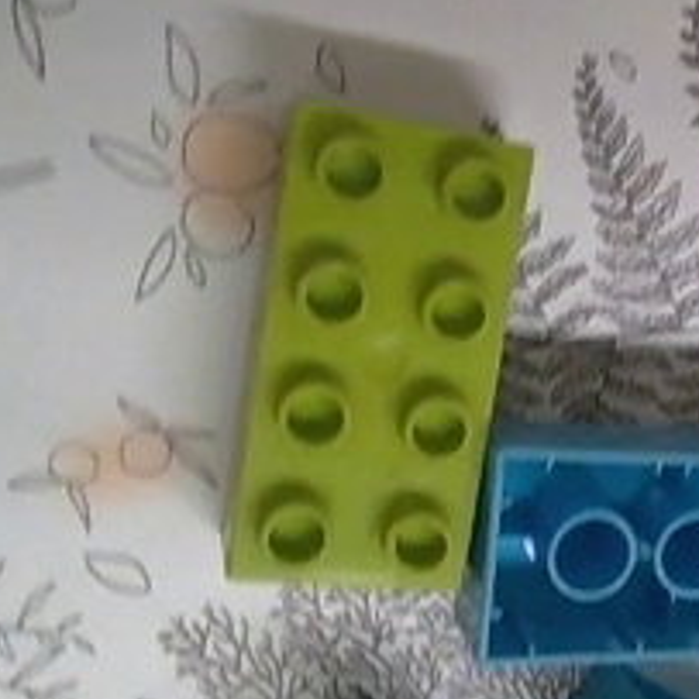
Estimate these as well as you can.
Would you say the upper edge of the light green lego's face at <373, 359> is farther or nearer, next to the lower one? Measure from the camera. nearer
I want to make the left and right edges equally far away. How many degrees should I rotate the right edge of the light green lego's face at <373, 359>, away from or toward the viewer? turn it toward the viewer by 8 degrees
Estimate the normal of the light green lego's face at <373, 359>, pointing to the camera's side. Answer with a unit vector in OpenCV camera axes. (0.12, 0.15, -0.98)
